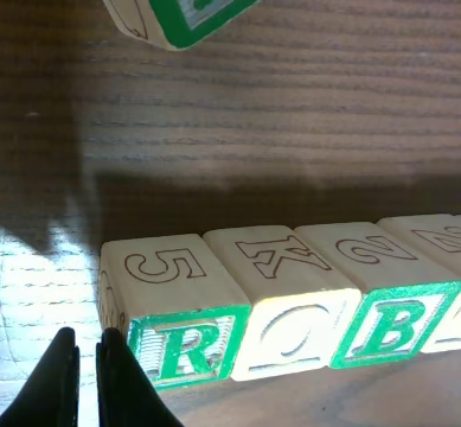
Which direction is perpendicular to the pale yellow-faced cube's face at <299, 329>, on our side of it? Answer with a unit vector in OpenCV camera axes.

x=0.48, y=0.44, z=-0.76

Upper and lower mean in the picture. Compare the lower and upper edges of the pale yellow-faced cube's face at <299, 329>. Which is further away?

lower

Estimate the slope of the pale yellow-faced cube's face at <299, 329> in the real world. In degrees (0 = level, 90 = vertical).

3°

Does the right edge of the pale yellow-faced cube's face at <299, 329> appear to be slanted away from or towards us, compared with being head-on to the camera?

away

